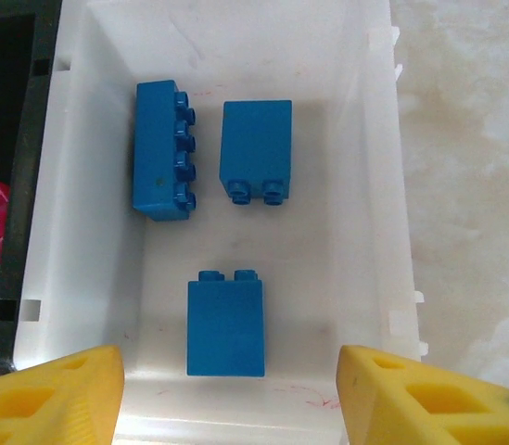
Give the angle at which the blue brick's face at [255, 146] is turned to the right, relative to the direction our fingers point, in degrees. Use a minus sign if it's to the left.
-11
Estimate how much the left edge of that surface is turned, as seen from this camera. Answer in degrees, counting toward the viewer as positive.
-5
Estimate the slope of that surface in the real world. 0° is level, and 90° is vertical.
1 degree
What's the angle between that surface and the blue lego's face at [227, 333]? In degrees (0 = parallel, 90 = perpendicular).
1 degree
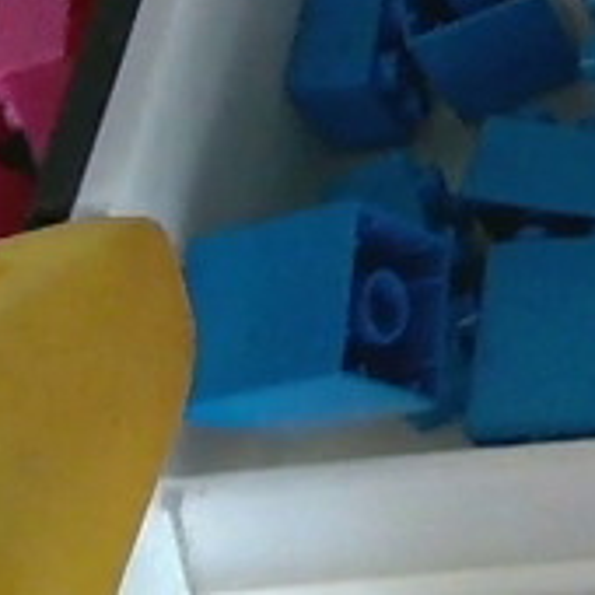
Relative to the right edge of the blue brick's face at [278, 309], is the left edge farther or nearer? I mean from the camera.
Farther
